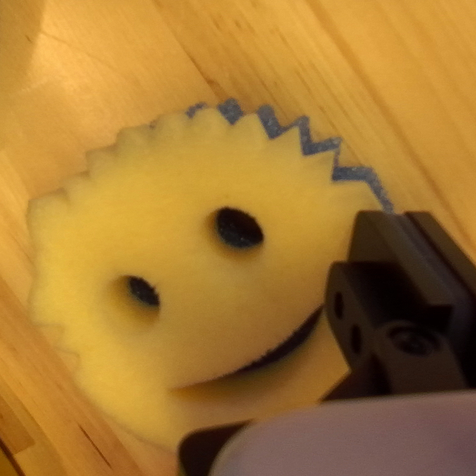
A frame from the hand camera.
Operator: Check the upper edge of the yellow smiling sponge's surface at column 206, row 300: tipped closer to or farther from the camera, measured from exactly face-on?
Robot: Closer
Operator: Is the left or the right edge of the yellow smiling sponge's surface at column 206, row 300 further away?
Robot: Left
